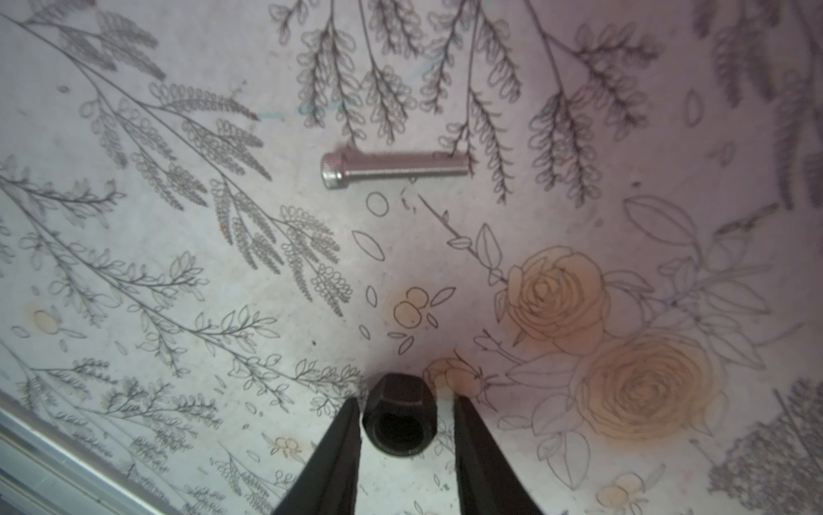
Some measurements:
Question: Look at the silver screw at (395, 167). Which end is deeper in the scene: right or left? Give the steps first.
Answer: Ends: right (468, 165); left (320, 168)
Axis, left to right (right, down, forward): x=1.00, y=0.01, z=-0.08
Result: Left

